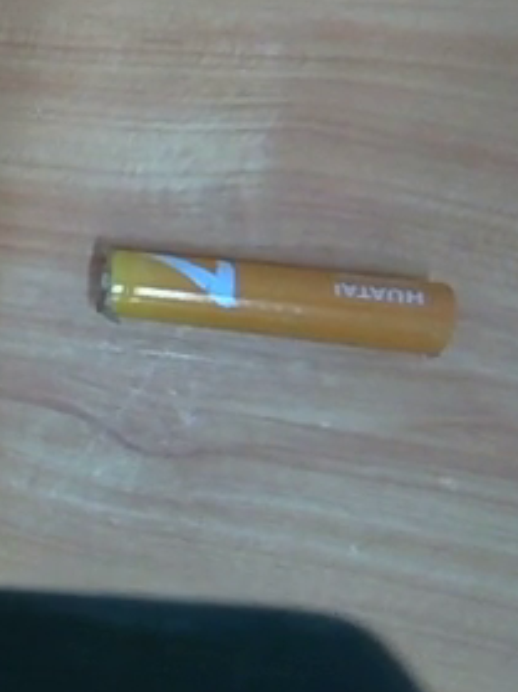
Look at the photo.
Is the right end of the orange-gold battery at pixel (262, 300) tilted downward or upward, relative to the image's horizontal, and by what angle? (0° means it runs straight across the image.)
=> Down by 6°
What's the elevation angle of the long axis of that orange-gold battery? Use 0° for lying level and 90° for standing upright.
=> 2°
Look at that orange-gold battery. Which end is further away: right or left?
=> Right
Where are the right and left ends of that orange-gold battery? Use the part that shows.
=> (455, 321) and (99, 282)
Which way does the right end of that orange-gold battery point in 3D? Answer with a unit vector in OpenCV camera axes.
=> x=0.96, y=0.13, z=0.26
